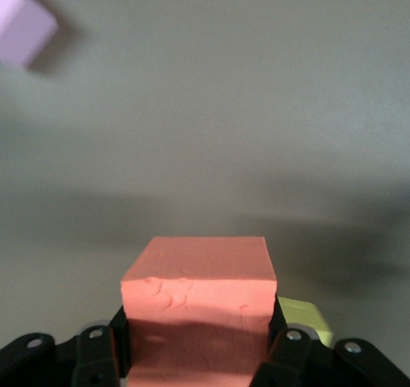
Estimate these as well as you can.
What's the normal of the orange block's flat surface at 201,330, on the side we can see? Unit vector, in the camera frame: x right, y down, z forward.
x=-0.03, y=0.14, z=-0.99

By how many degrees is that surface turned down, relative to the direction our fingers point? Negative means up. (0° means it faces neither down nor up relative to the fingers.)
4

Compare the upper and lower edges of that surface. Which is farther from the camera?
Lower.

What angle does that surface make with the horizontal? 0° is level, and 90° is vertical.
5 degrees.

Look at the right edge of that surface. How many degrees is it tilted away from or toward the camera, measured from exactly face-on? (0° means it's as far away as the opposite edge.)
2 degrees toward.

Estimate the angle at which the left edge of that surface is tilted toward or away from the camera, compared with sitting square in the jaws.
2 degrees toward.

